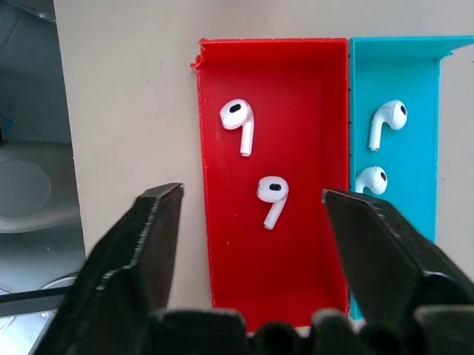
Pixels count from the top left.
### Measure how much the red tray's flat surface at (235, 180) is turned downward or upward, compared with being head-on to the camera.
Downward by 6 degrees

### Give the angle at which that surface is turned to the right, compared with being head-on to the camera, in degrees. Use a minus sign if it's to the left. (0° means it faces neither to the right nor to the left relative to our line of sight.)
6

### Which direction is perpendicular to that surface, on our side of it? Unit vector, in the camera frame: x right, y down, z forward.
x=0.11, y=0.10, z=-0.99

